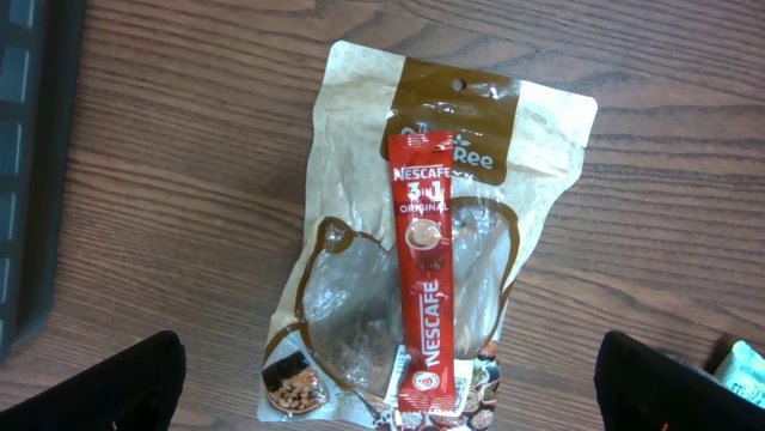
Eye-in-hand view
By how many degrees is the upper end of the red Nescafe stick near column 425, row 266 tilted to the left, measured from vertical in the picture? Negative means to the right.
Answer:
3
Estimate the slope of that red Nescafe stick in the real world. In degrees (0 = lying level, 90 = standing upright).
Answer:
2°.
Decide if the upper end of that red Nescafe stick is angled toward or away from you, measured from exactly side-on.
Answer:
Toward me.
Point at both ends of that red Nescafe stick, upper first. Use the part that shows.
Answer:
column 419, row 133 and column 432, row 412
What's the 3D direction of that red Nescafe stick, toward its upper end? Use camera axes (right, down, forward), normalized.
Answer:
[-0.06, -0.99, -0.12]
